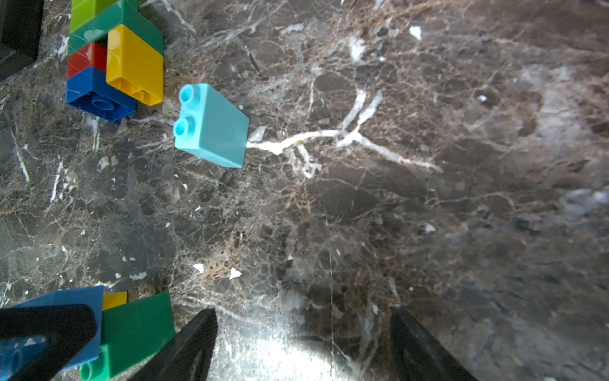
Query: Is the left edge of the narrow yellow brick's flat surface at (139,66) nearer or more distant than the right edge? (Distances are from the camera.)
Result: nearer
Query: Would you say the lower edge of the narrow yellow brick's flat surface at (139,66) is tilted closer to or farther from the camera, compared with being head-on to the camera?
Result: closer to the camera
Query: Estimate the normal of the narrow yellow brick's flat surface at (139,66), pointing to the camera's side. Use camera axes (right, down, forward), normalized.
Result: (0.94, -0.14, -0.30)
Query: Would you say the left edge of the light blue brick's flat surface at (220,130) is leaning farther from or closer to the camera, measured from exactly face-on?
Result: closer to the camera
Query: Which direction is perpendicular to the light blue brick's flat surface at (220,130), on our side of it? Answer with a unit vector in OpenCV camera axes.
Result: (0.94, 0.09, -0.34)
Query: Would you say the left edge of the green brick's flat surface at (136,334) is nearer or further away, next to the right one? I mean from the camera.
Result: nearer
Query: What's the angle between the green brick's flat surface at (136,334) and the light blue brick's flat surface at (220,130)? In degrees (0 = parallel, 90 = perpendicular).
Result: 26°
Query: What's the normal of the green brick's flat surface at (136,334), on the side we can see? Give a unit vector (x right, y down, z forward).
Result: (0.90, -0.35, -0.27)
